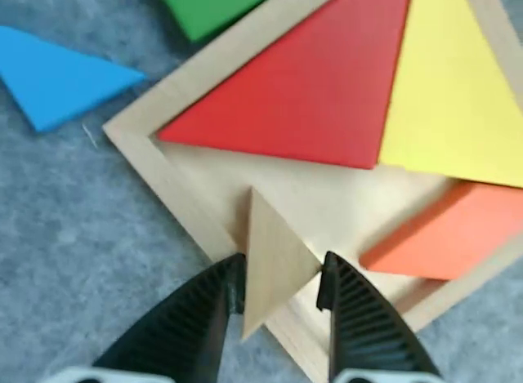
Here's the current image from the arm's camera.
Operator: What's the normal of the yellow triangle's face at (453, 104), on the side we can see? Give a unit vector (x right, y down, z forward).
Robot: [0.12, 0.19, -0.98]
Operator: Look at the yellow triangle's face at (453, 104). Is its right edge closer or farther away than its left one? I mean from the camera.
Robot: farther away
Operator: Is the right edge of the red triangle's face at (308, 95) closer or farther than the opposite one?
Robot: farther
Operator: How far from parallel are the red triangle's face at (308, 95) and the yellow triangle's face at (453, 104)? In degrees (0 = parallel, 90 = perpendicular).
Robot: 1°
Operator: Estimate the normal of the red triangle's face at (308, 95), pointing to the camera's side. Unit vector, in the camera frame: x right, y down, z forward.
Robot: [0.12, 0.20, -0.97]
